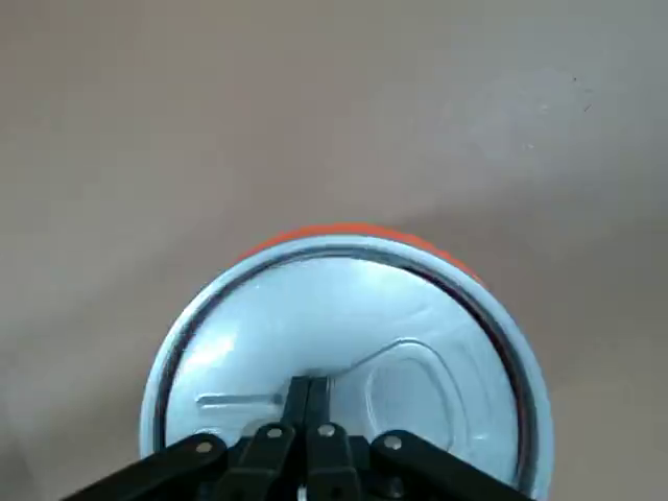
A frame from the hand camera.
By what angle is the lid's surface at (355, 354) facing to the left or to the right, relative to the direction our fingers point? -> to the left by 2 deg
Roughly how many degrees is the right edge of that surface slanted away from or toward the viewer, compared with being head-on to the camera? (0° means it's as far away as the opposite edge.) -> 0 deg
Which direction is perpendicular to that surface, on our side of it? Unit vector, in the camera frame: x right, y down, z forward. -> (-0.04, -0.01, -1.00)
